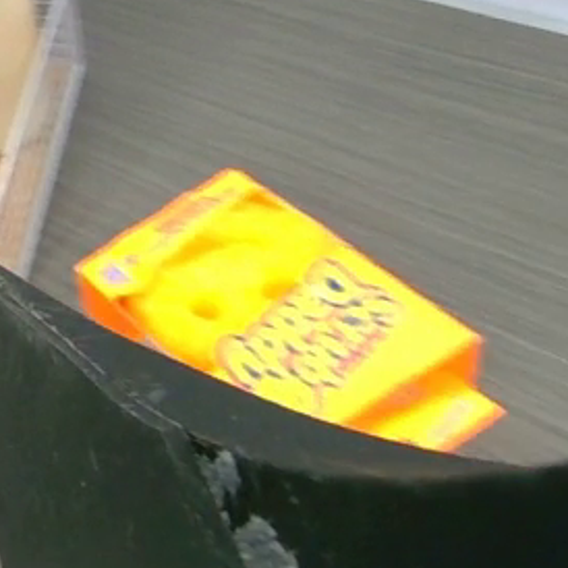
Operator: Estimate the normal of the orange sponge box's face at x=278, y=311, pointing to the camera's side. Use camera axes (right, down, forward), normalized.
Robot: [0.04, -0.55, -0.83]
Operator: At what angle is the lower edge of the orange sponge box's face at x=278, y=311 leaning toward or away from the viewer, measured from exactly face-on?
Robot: 32 degrees toward the viewer
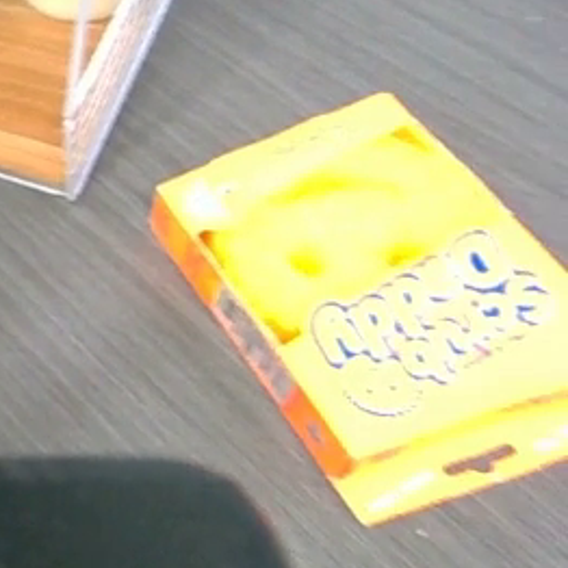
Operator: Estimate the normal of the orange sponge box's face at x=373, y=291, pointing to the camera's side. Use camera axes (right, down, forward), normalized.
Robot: [0.15, -0.39, -0.91]
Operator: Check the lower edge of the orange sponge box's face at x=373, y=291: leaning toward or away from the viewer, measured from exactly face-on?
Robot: Toward the viewer
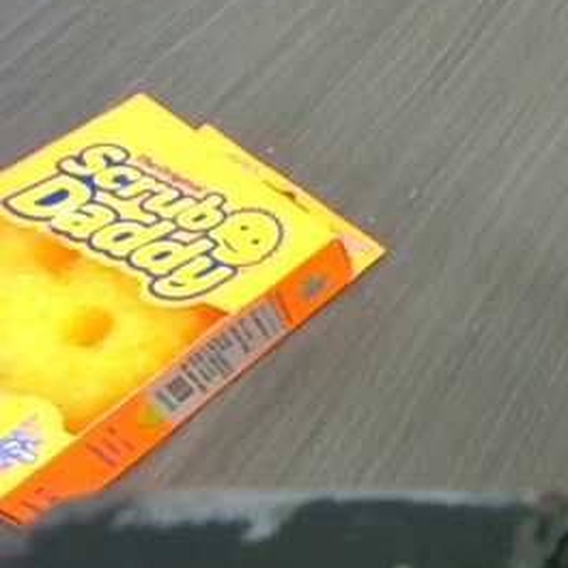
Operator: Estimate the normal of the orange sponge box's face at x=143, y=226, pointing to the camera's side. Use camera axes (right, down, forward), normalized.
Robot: [-0.19, -0.44, -0.88]
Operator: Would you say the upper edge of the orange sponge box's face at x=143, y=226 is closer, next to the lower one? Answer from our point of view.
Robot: No
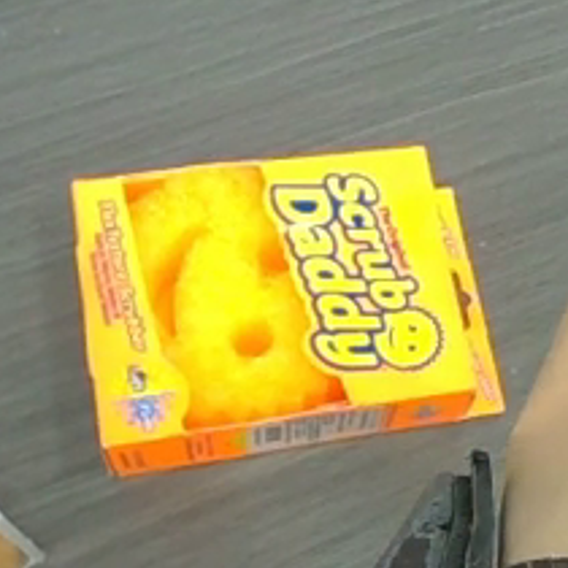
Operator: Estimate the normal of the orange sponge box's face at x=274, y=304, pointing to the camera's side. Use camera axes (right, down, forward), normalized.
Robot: [0.02, -0.38, -0.93]
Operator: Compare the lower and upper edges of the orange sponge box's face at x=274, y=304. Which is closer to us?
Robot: The lower edge
